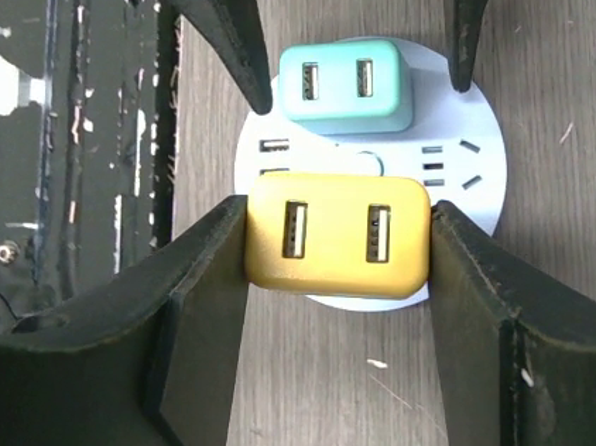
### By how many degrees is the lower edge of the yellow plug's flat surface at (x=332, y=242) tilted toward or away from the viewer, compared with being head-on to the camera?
0 degrees.

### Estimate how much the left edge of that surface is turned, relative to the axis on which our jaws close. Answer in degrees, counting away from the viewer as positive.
3

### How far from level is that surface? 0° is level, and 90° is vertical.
10 degrees.

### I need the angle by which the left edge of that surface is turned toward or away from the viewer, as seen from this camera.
4 degrees away.

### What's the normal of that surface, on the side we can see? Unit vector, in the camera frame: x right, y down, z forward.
(-0.13, -0.03, -0.99)

